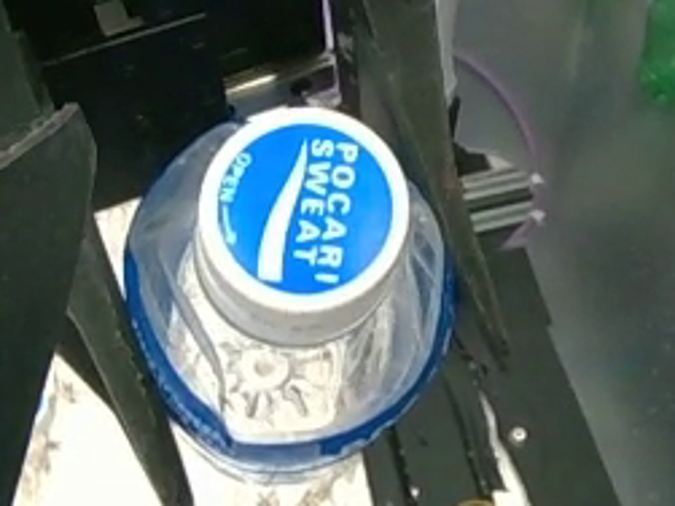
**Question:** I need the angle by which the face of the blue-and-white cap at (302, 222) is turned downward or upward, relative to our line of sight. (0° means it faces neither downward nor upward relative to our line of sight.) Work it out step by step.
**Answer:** Normal (right, down, forward): x=0.08, y=-0.29, z=-0.95
Result: 18° upward

